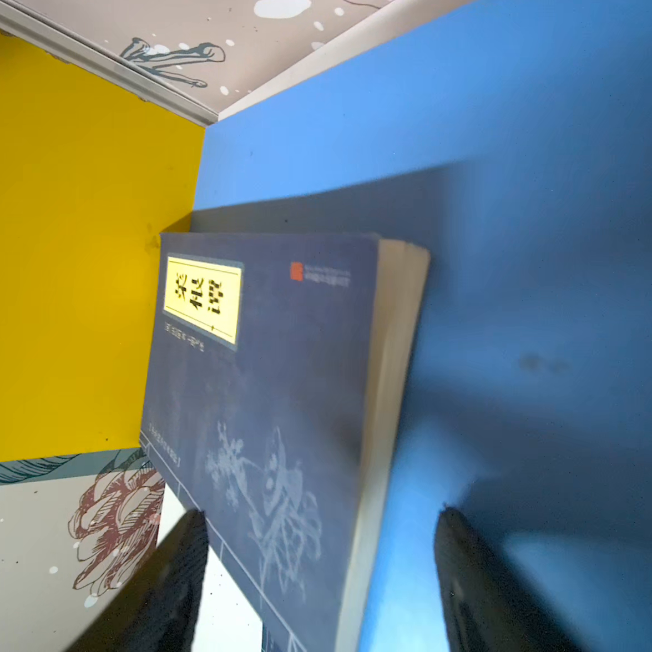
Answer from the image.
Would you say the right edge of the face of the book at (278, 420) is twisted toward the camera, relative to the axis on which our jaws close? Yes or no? yes
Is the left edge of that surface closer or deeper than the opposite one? deeper
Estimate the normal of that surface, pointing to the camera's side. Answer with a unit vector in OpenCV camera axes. x=-0.74, y=0.00, z=-0.68
